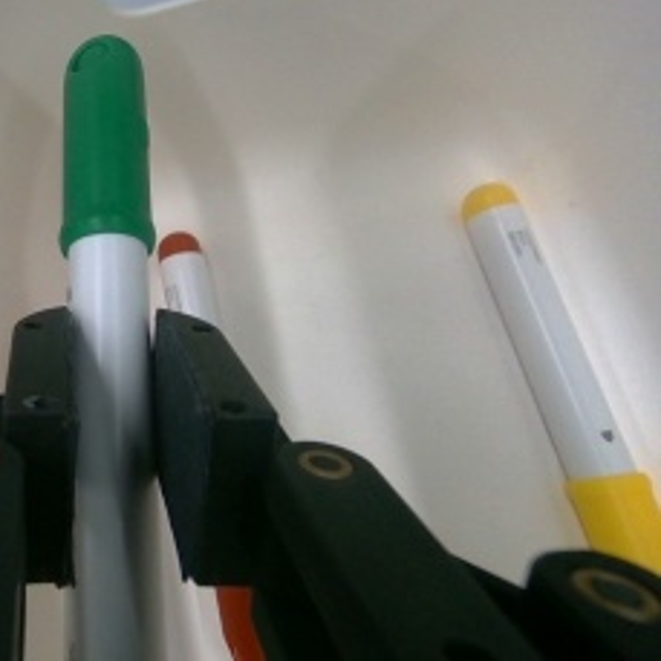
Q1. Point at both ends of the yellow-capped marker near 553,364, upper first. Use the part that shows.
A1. 482,185 and 640,573

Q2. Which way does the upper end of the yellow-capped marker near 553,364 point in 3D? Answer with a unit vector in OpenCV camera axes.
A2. [-0.24, -0.95, 0.22]

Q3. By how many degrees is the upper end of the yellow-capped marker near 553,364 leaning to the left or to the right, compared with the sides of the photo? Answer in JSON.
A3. {"direction": "left", "degrees": 22}

